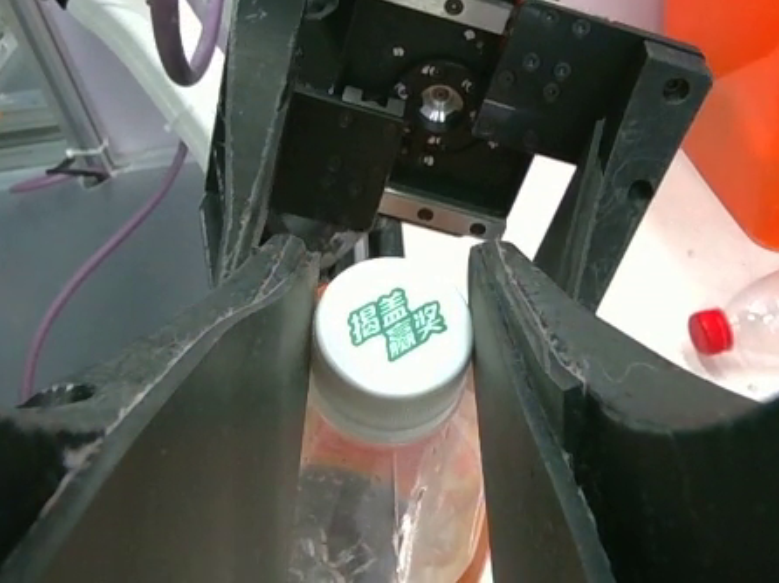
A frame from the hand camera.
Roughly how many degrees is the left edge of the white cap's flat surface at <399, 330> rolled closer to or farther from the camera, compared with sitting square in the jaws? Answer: 5° closer to the camera
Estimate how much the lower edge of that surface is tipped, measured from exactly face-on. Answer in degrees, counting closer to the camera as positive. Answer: 21
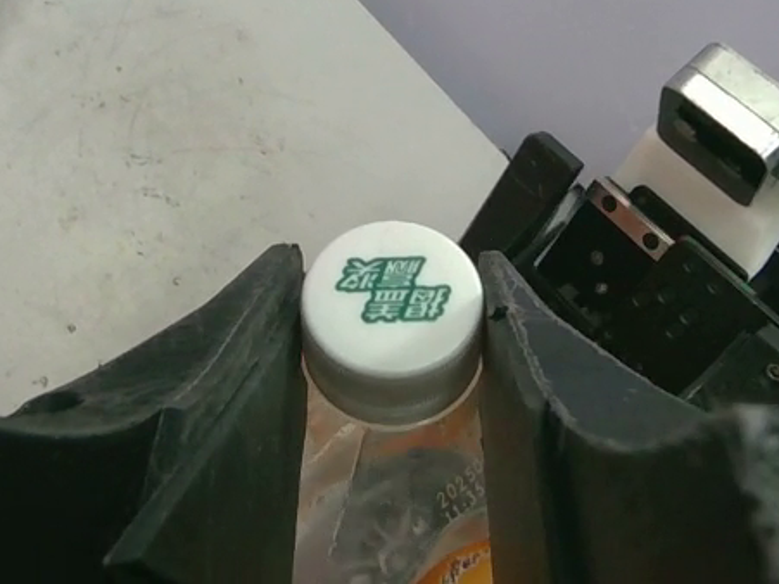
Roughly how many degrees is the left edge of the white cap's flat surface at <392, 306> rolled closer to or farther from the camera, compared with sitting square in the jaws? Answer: 1° closer to the camera
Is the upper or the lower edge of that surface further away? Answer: the upper edge
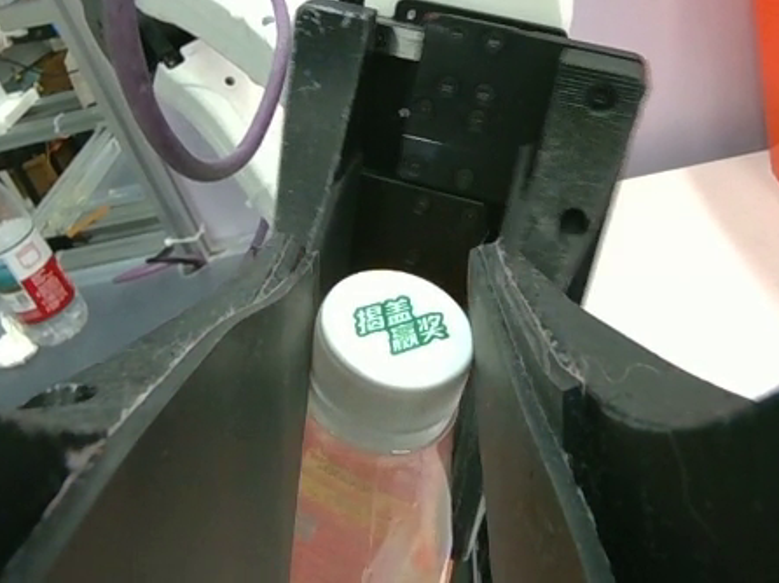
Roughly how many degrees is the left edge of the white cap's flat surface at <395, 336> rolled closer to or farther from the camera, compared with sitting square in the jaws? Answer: 9° closer to the camera
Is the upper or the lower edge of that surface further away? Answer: the upper edge
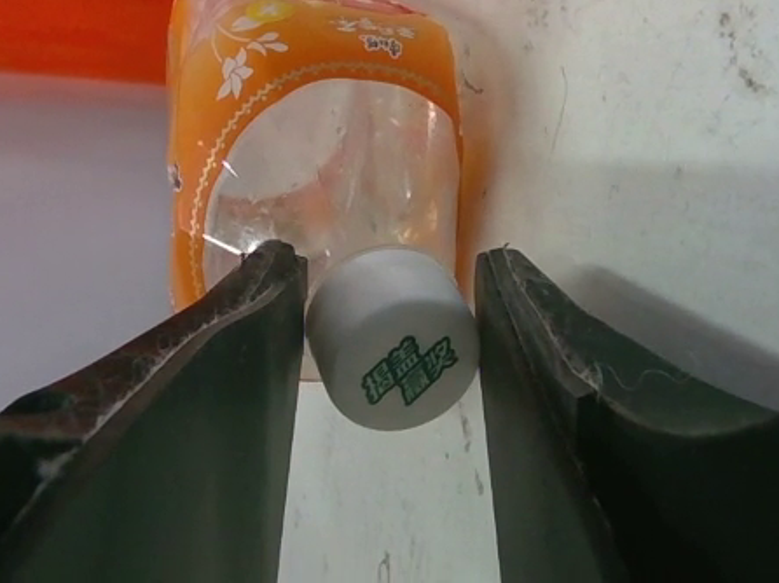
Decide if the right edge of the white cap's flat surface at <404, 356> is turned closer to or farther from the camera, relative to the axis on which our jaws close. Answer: farther from the camera
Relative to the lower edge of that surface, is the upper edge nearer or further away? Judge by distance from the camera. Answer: nearer
